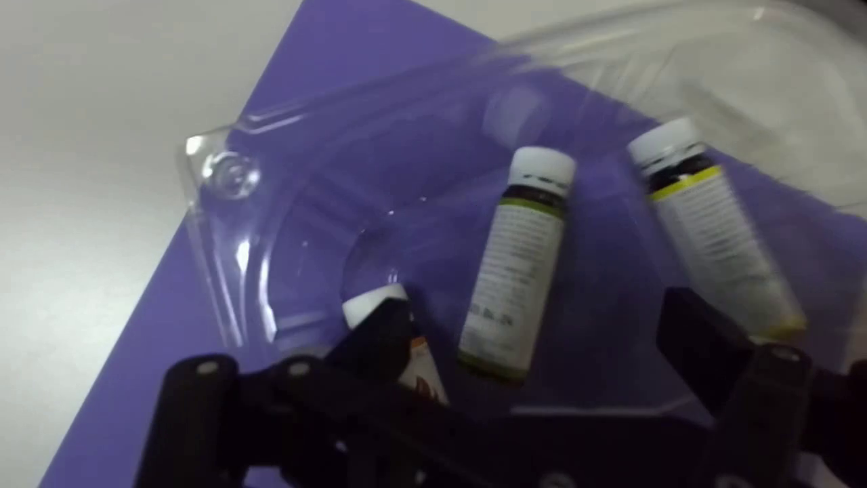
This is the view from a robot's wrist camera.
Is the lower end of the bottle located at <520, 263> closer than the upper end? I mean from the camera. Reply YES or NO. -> YES
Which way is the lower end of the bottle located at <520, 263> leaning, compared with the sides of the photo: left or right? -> Left.
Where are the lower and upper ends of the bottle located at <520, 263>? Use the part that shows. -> <489, 377> and <551, 149>
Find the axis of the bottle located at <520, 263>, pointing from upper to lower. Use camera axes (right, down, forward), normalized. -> [-0.29, 0.95, -0.15]
